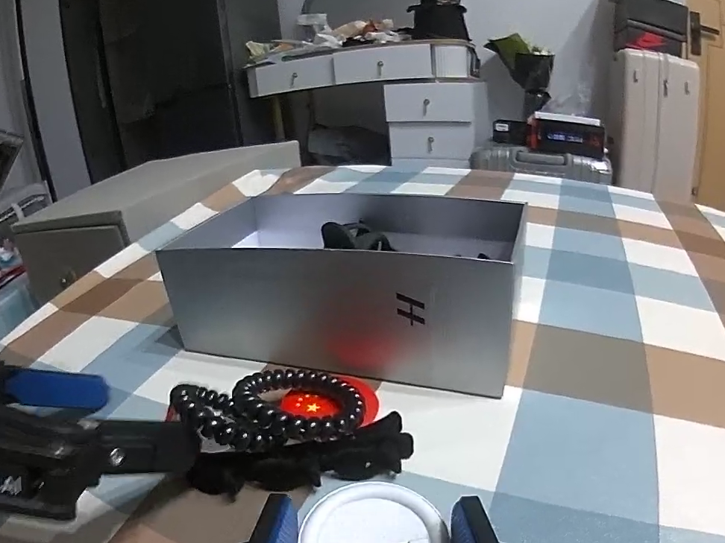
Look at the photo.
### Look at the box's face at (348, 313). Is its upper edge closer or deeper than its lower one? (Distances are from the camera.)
closer

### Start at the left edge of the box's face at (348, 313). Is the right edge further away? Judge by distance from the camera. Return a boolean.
false

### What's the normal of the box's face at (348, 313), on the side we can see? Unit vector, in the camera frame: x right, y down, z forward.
[-0.36, 0.39, -0.85]

